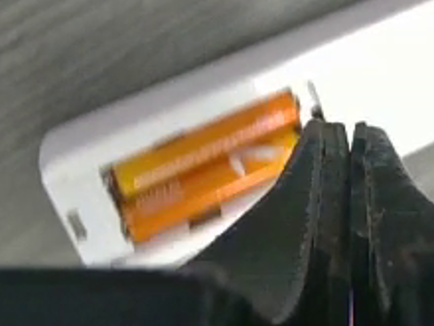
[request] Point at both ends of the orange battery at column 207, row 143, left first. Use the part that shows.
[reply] column 113, row 185 and column 297, row 103
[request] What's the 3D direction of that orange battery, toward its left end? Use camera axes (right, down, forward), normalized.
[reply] x=-0.91, y=0.41, z=-0.01
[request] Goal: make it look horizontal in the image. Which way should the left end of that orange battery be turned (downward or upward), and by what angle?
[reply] Turn it 24° up.
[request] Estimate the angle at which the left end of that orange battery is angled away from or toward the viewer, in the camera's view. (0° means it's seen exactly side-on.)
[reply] 1° toward.
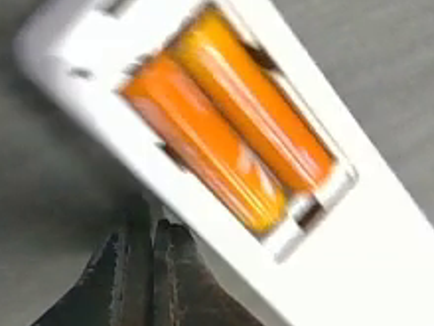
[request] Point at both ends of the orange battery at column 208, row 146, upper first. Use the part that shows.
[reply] column 140, row 69 and column 277, row 223
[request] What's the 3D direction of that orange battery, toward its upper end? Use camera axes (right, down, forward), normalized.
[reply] x=-0.55, y=-0.62, z=-0.56
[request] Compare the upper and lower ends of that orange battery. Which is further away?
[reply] Lower.
